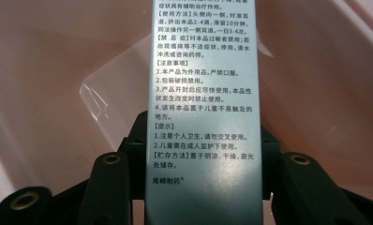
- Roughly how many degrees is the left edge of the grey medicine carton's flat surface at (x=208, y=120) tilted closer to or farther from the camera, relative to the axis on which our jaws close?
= 1 degree farther.
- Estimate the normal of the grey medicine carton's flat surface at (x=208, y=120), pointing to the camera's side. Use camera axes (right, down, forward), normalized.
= (0.05, -0.15, -0.99)
